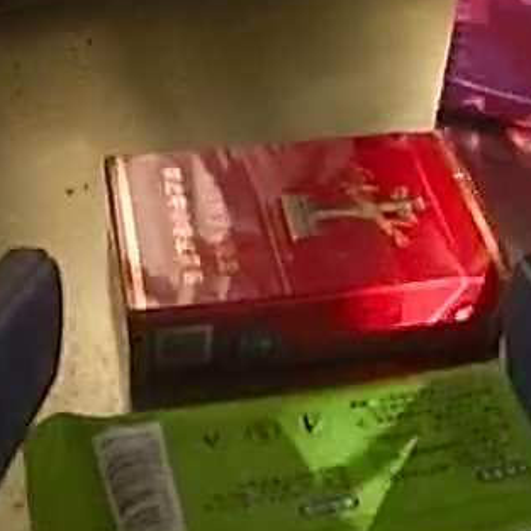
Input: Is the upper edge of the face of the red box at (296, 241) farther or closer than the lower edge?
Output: farther
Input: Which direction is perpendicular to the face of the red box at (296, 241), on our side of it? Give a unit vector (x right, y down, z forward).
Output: [0.05, -0.71, -0.70]
